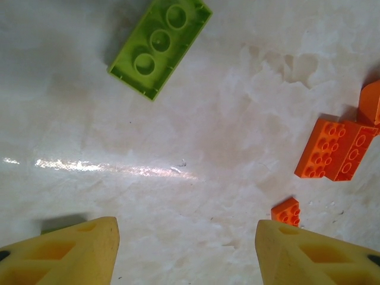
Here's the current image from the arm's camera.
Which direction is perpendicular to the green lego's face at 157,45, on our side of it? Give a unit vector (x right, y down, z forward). (0.34, 0.38, -0.86)
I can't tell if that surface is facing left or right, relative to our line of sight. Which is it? right
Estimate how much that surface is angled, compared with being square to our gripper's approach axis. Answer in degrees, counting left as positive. -19
